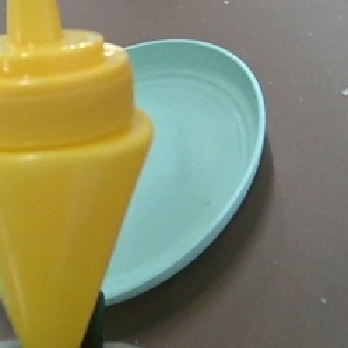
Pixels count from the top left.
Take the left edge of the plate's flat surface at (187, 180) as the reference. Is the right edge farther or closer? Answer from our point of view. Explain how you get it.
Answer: Normal (right, down, forward): [-0.43, -0.59, -0.68]
Result: Closer
